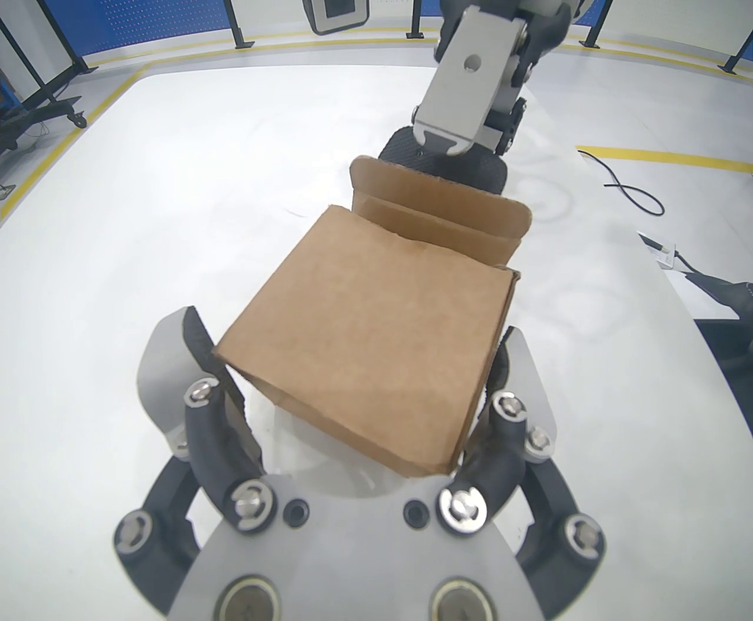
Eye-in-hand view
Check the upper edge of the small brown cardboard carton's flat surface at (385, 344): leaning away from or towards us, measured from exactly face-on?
away from us
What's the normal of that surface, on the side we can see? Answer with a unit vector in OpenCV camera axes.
[0.07, -0.48, -0.88]
